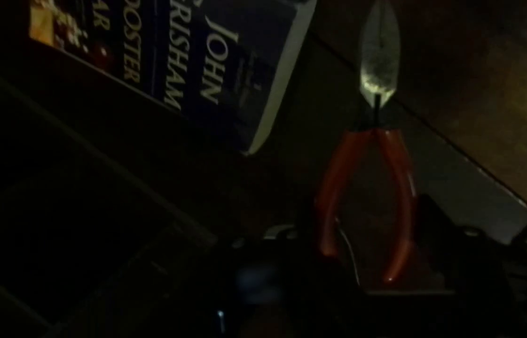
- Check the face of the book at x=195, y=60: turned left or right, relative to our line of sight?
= left
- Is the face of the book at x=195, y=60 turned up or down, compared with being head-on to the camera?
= down
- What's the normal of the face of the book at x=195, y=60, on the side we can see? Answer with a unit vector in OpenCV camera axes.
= (-0.47, 0.49, -0.73)
